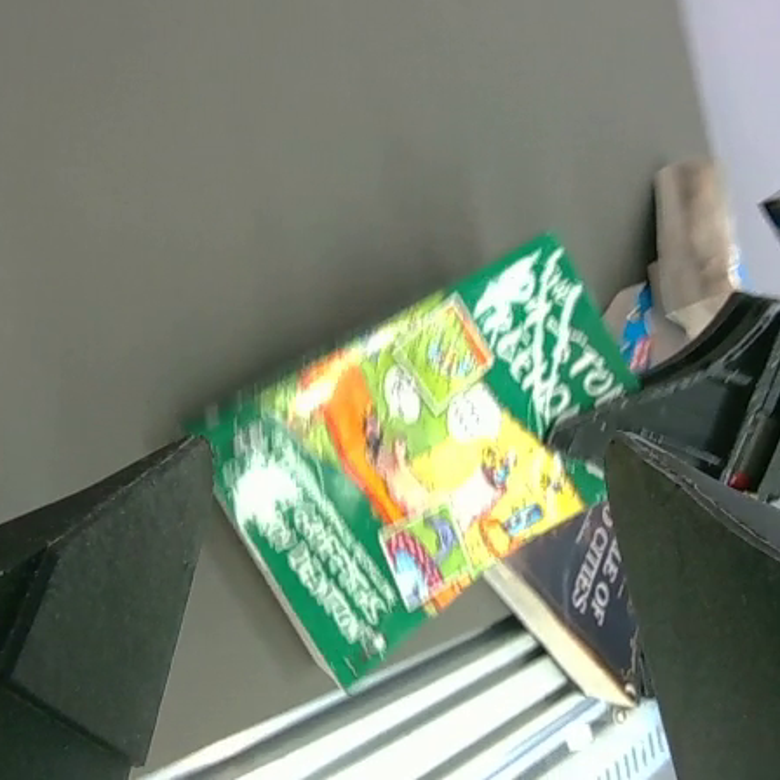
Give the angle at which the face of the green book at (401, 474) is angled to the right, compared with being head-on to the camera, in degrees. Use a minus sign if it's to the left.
17

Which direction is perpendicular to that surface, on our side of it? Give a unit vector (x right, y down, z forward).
x=0.28, y=0.03, z=-0.96

